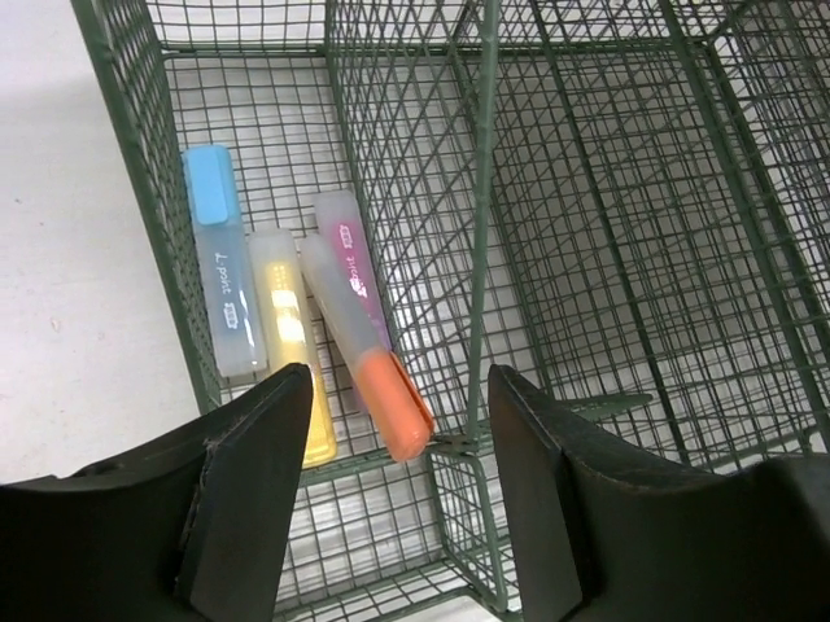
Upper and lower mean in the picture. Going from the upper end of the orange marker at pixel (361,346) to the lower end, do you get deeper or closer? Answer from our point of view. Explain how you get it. Ends: lower (419,454); upper (304,238)
Axis, upper to lower (right, down, forward): x=0.45, y=0.71, z=-0.54
Result: Closer
